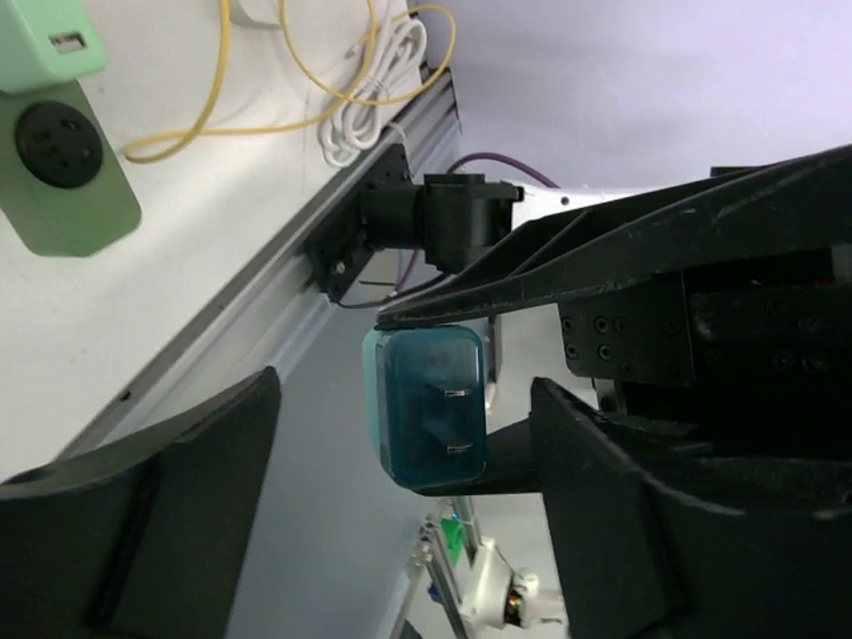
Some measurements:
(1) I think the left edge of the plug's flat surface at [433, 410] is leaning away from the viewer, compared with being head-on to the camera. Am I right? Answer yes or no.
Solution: No.
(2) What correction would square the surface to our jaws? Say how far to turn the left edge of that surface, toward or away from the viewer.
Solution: Turn it away from the viewer by 12 degrees.
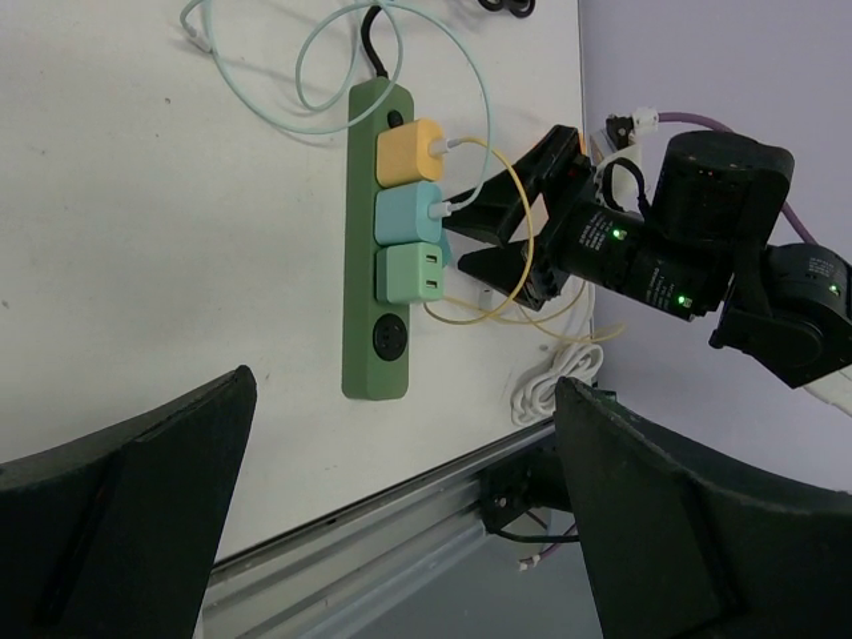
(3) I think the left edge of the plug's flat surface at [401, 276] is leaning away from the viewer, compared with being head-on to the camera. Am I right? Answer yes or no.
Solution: Yes.
